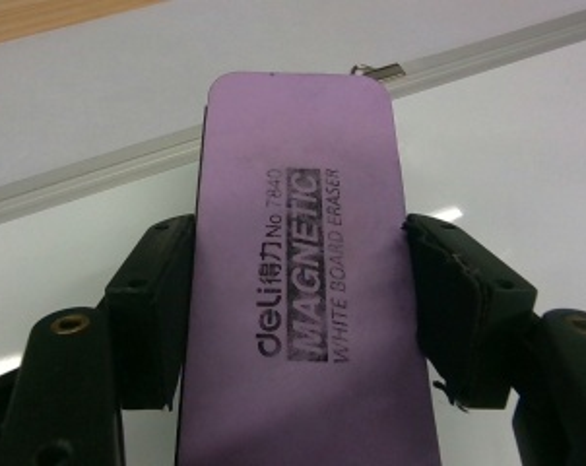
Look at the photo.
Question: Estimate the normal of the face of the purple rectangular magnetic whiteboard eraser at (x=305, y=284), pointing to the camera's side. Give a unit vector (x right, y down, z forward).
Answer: (0.10, -0.42, -0.90)

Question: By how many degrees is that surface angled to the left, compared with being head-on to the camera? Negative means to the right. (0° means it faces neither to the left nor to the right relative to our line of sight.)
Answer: -8

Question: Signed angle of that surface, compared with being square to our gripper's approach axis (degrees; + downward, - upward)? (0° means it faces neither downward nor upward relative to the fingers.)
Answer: -42

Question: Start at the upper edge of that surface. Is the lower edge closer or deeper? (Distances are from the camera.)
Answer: closer

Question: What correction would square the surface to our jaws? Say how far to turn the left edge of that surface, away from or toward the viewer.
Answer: turn it away from the viewer by 2 degrees

